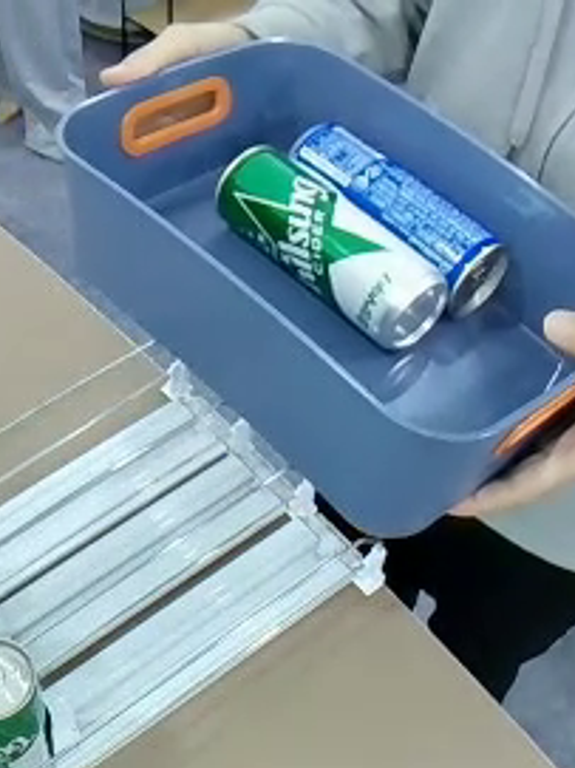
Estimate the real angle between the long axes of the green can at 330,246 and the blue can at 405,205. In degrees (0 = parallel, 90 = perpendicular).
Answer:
2 deg
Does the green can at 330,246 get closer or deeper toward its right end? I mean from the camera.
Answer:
closer
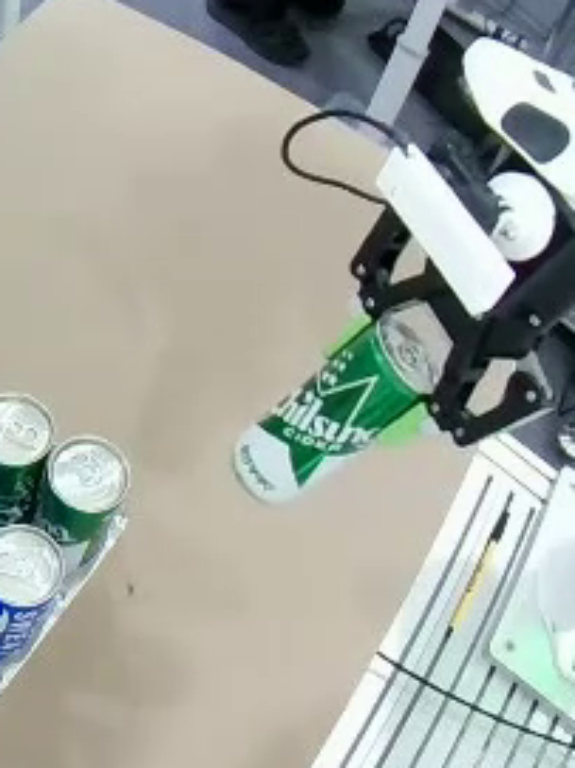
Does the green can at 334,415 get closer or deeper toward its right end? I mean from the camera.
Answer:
closer
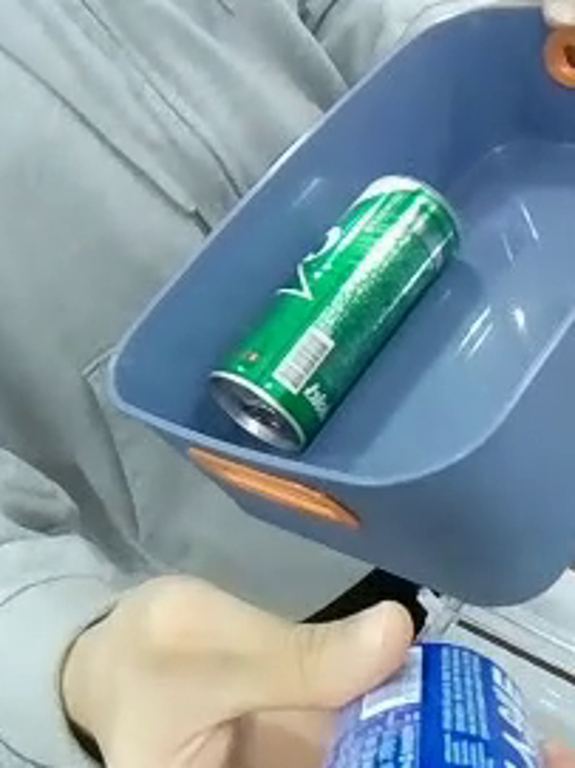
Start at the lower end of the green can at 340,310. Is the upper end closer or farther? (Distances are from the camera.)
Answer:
farther
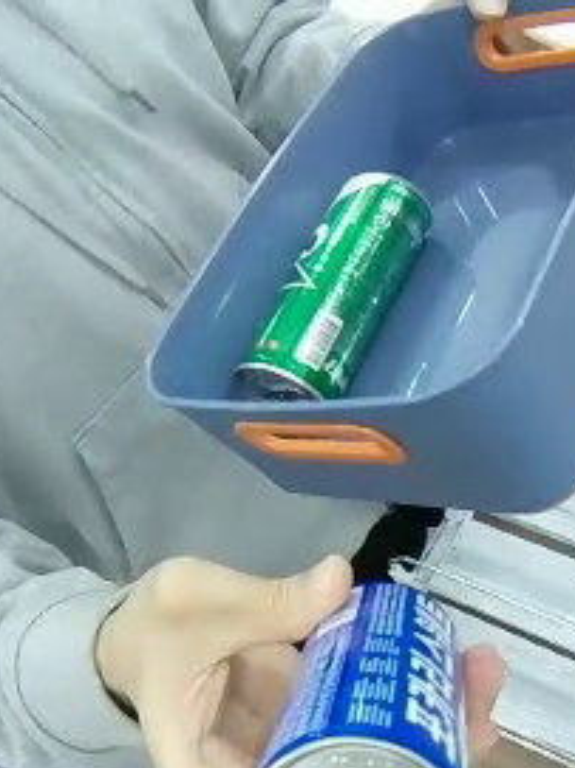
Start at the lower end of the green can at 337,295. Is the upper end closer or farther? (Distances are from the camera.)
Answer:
farther
